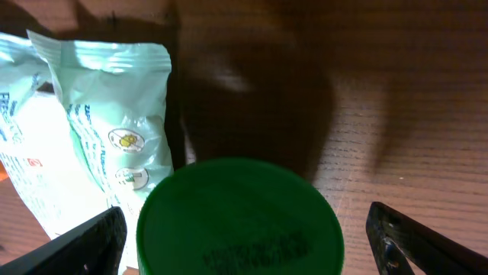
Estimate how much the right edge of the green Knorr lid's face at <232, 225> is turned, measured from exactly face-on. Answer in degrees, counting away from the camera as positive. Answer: 4
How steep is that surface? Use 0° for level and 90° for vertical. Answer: 77°.
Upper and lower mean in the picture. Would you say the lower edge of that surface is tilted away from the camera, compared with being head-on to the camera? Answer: No.
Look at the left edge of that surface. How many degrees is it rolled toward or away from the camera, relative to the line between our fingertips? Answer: Toward by 5°.
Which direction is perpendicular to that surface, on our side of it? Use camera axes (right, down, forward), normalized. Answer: (0.10, -0.73, -0.68)
